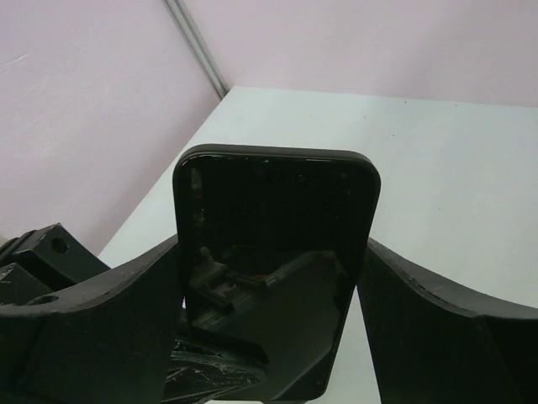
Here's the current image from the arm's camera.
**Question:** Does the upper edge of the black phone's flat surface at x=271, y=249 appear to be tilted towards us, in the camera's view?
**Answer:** Yes.

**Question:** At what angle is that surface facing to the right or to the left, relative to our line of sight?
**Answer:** 1 degree right.

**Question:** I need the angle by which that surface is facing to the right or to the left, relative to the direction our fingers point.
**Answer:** 1 degree right.

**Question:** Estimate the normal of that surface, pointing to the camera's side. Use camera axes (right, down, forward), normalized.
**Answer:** [0.00, 0.47, -0.88]

